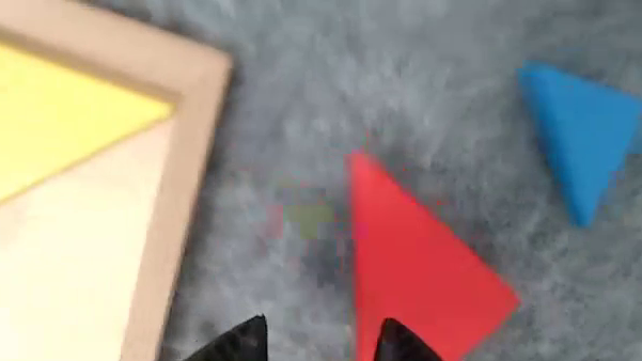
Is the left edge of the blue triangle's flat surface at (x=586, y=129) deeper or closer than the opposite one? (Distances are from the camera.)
closer
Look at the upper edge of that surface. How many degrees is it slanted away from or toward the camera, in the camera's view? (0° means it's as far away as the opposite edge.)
6 degrees toward the camera
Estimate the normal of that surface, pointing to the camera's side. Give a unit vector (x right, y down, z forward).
x=0.14, y=0.15, z=-0.98
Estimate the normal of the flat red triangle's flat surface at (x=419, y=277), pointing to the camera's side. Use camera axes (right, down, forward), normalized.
x=0.08, y=0.16, z=-0.98
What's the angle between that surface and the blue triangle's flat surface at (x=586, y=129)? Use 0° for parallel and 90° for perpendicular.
4 degrees
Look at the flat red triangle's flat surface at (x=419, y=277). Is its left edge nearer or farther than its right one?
nearer
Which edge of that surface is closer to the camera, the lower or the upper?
the upper edge
